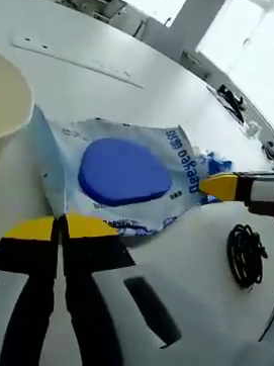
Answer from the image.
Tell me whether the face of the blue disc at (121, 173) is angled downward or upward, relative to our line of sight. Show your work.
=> Normal (right, down, forward): x=0.59, y=-0.48, z=-0.65
Result: upward
